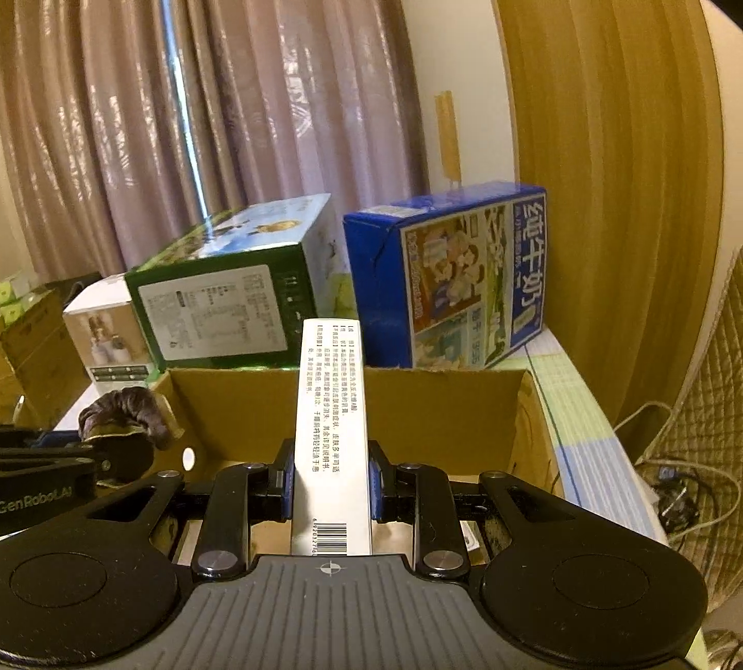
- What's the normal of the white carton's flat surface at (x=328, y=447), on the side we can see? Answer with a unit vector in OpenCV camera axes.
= (0.08, -0.71, -0.70)
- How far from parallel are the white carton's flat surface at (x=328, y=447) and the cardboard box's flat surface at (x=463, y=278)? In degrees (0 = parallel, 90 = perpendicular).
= 70°.
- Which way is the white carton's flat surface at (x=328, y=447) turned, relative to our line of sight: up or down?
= Up.
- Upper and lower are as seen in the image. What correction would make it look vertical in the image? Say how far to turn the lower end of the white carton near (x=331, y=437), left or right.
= Turn it 2° left.
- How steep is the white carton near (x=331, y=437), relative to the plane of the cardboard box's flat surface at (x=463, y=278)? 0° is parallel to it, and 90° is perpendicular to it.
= 54°.
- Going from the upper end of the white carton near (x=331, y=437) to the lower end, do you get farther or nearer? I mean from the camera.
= Nearer.
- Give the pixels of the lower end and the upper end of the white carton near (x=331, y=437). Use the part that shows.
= (x=335, y=555) and (x=327, y=318)
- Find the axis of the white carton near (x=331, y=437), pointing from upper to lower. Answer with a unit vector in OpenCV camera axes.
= (0.10, 0.71, -0.70)
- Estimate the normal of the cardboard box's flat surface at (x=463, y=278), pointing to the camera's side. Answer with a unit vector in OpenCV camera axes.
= (0.59, 0.32, -0.74)
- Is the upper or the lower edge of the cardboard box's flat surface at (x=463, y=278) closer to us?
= Upper.
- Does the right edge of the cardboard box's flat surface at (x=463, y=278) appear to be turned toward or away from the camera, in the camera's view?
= Away.
